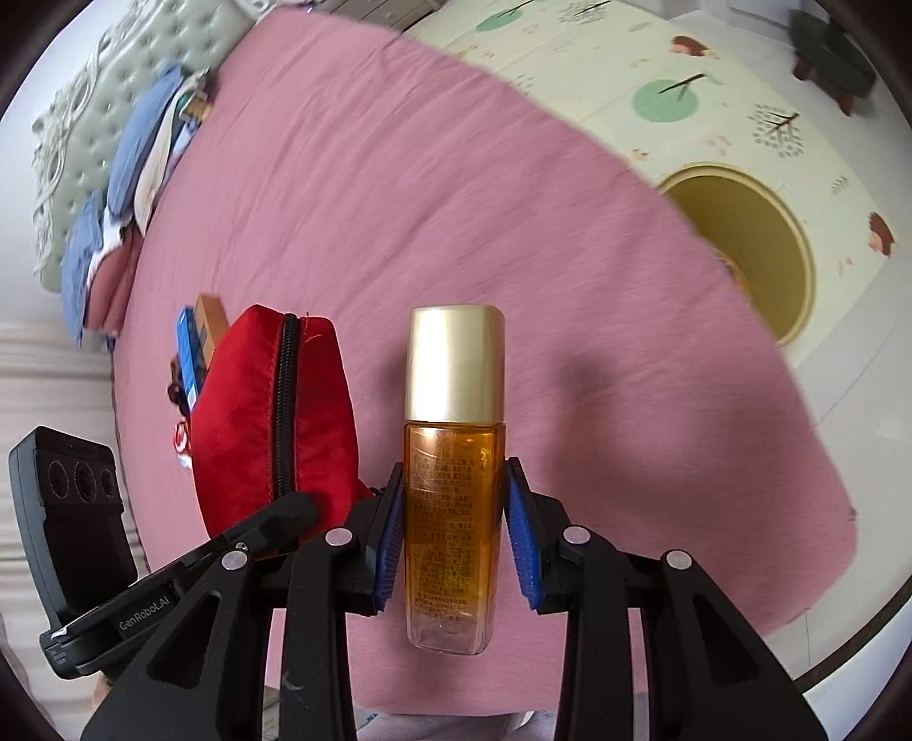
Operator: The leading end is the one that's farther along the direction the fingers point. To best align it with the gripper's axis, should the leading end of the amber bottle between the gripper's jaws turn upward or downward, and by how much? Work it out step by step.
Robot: Ends: upper <454, 304>; lower <451, 656>
Axis, lower to upper (right, down, forward): [0.01, -1.00, 0.08]
Fingers: [-0.01, -0.22, 0.98]
Result: Turn it downward by 73 degrees.
